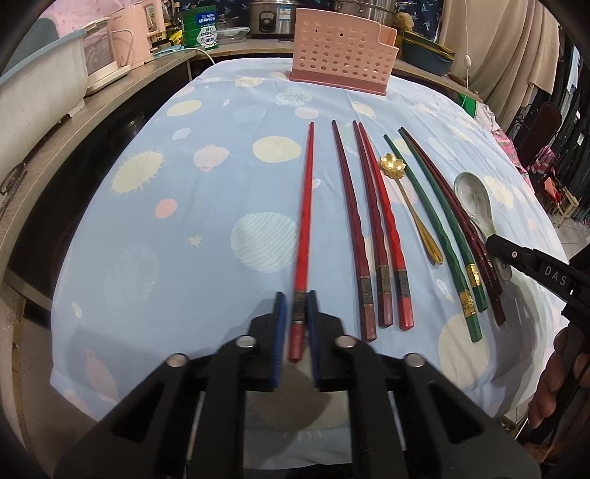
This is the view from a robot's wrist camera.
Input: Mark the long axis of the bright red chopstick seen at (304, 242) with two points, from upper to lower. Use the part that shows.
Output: (311, 121) and (294, 363)
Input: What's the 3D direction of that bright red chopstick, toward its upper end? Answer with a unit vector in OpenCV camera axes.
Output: (0.08, -0.82, 0.56)
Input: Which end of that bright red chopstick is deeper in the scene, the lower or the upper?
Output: the upper end
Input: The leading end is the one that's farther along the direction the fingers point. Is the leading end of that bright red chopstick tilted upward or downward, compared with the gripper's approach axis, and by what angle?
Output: upward by 40 degrees
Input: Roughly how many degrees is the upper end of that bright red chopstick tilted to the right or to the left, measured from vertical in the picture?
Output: to the right by 4 degrees
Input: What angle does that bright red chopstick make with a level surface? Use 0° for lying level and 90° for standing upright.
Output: 2 degrees
